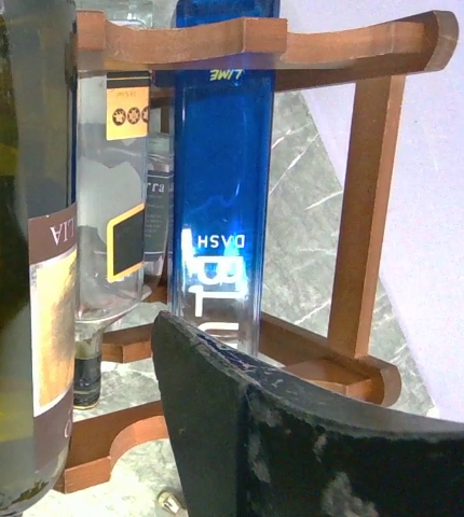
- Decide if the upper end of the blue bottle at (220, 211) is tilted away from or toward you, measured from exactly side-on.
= toward
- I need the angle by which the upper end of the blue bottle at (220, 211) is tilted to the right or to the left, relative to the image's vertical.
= right by 1 deg
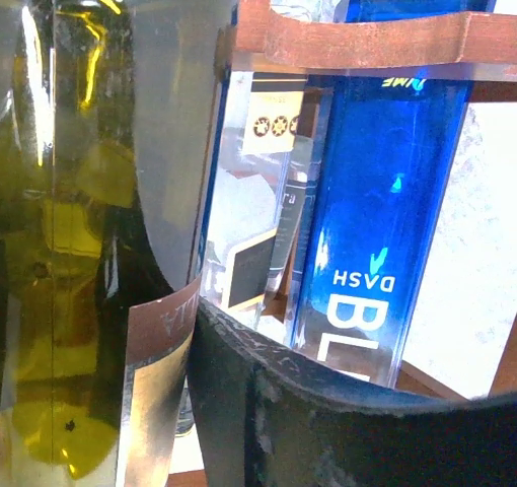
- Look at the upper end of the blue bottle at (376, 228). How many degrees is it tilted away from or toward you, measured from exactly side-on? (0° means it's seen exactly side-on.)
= toward by 11 deg
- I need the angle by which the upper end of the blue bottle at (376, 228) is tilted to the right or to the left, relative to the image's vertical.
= right by 14 deg
